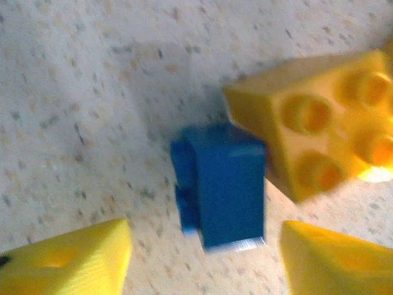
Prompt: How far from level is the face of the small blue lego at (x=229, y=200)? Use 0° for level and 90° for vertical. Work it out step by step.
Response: Normal (right, down, forward): (0.14, 0.33, -0.93)
Up: (0.18, 0.27, -0.94)
Result: 4°

